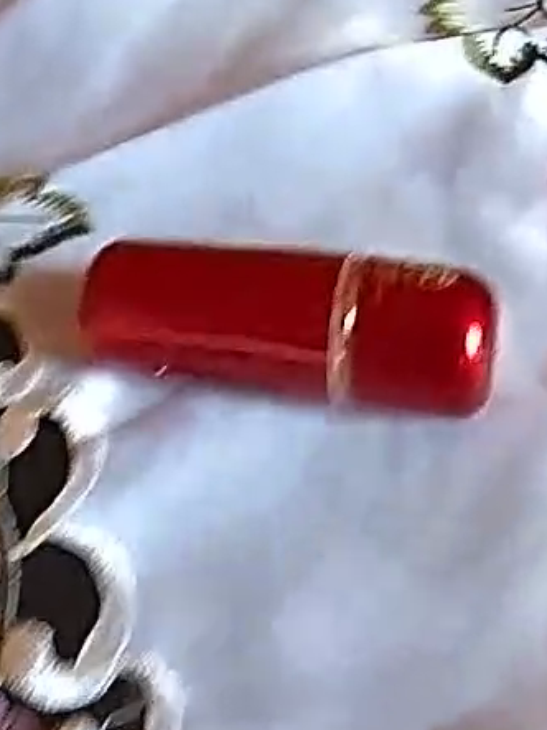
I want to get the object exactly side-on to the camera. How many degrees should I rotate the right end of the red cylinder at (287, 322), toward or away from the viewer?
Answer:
turn it 18 degrees away from the viewer
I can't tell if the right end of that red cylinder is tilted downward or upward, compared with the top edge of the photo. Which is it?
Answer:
downward
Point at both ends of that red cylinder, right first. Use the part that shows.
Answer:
(493, 357) and (79, 298)
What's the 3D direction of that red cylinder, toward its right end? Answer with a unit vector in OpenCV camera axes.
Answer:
x=0.94, y=0.13, z=-0.31
